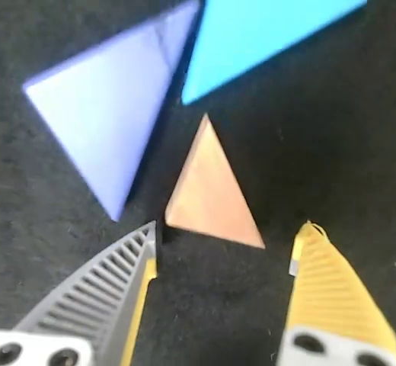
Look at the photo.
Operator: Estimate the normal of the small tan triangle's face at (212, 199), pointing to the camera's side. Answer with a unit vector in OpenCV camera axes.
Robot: [0.11, 0.50, -0.86]
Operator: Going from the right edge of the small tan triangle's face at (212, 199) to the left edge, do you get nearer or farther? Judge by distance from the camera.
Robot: Nearer
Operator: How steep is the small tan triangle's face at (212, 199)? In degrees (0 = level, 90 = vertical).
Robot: 3 degrees
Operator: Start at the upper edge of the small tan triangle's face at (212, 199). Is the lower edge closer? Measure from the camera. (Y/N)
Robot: N
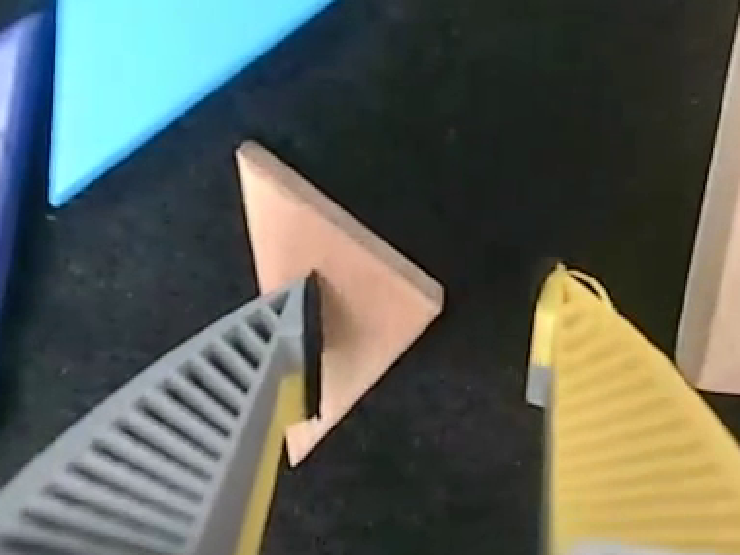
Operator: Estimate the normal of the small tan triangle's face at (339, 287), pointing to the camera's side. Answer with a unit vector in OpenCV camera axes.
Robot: [-0.04, 0.49, -0.87]
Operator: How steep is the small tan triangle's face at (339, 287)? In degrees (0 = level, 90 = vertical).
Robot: 8 degrees
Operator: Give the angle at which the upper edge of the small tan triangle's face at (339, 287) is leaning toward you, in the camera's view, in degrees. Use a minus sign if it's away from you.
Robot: 30
